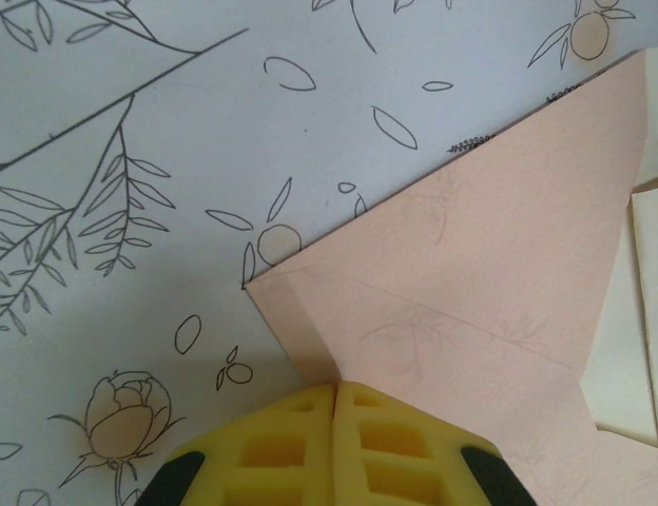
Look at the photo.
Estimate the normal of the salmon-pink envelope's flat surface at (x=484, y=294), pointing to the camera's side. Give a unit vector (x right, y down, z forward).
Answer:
x=0.28, y=0.16, z=-0.95
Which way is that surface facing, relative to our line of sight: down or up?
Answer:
Down.
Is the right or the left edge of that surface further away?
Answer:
Right.
